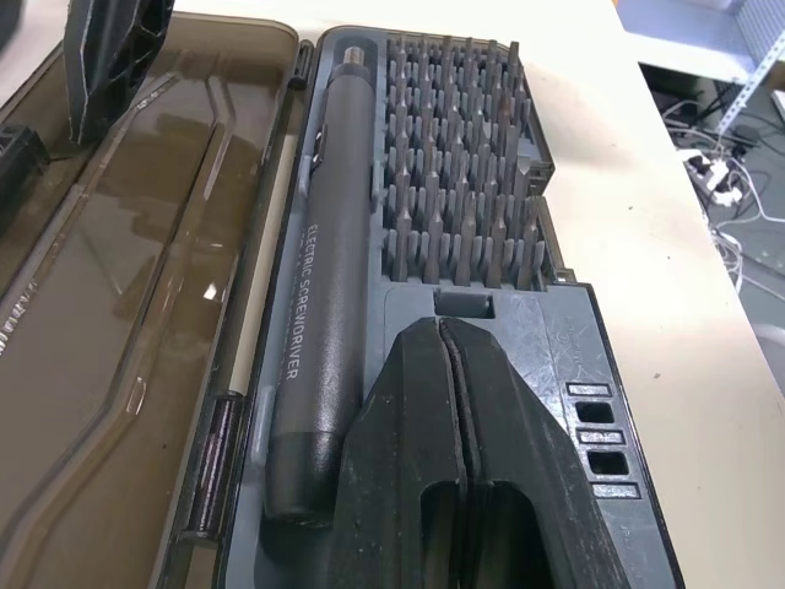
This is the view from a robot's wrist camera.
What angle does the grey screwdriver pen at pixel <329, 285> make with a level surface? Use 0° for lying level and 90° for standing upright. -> 0 degrees
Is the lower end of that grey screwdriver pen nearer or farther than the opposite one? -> nearer
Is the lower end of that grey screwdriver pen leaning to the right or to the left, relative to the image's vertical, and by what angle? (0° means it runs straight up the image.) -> 6 degrees left
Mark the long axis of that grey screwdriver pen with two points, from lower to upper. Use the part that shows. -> <303, 523> and <356, 47>
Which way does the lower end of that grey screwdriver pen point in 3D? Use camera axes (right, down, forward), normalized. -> (-0.01, 0.80, -0.60)
